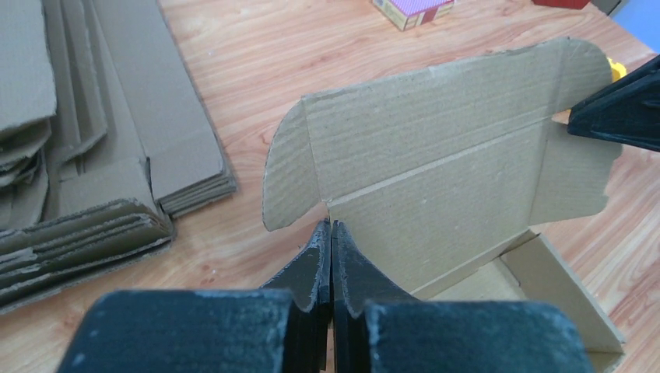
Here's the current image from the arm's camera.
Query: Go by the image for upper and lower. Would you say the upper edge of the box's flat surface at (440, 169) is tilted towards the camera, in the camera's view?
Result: Yes.
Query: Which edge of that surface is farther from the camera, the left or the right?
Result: The right edge.
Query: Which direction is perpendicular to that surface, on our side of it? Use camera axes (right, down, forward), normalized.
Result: (0.46, 0.37, -0.81)
